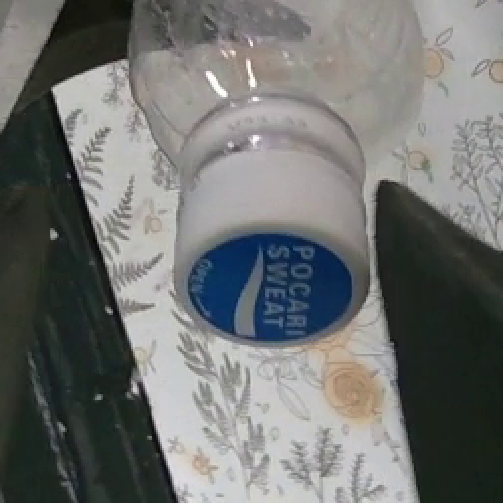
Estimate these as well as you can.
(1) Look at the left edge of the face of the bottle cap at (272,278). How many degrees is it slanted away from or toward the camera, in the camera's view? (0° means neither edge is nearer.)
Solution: 5° away from the camera
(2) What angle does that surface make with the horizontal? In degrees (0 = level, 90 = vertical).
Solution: 30°
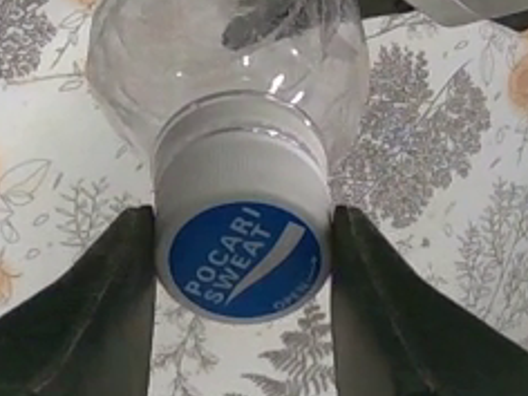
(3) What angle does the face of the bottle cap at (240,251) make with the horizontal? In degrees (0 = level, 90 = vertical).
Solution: 27°
